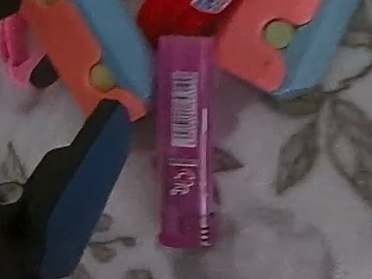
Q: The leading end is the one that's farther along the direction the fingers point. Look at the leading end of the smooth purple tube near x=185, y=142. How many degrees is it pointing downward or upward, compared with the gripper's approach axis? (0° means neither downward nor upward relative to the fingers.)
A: upward by 70°
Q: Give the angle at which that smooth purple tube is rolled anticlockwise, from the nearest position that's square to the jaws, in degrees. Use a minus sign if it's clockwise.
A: 1
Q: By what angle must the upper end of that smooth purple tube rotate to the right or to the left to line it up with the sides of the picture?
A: turn it to the right by 2°
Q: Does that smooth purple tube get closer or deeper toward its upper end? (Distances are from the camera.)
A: closer
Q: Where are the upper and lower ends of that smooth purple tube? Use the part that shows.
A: x=182, y=36 and x=191, y=248
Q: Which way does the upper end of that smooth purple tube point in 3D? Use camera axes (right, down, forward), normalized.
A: x=-0.02, y=-0.97, z=-0.25
